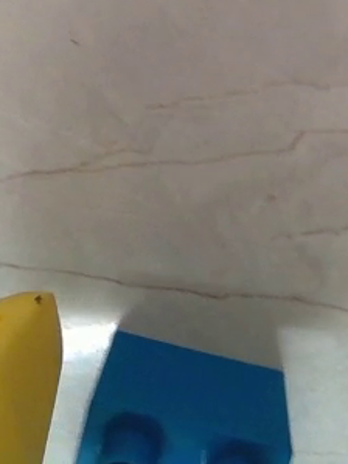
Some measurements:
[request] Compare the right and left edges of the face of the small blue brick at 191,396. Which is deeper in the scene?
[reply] The right edge.
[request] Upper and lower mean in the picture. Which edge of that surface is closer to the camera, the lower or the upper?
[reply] The lower edge.
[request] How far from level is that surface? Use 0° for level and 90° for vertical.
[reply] 83°.
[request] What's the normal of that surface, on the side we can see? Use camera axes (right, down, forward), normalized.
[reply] (0.18, -0.84, -0.50)
